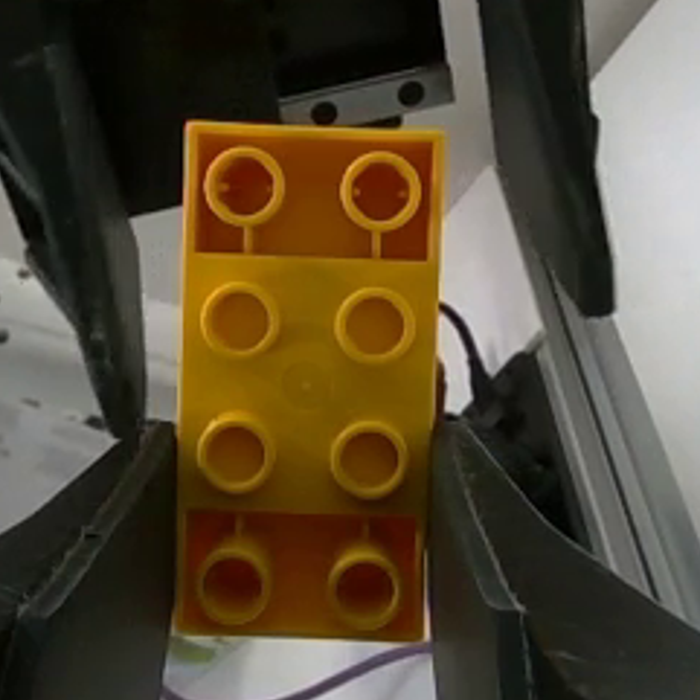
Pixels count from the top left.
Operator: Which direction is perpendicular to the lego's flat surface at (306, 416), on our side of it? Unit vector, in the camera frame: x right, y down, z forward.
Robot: [-0.01, 0.07, -1.00]
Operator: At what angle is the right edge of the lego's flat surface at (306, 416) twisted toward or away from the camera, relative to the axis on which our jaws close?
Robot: 0°
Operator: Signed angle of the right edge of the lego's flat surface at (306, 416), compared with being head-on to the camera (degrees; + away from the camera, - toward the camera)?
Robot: -3
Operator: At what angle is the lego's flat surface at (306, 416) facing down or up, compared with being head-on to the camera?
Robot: down by 7°
